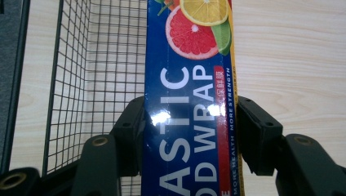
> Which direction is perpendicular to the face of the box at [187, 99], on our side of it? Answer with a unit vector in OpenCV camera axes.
(0.07, -0.23, -0.97)
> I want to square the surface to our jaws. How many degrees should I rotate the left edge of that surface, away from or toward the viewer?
turn it 4 degrees away from the viewer
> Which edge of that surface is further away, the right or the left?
the right edge
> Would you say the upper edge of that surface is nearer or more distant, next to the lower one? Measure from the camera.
more distant
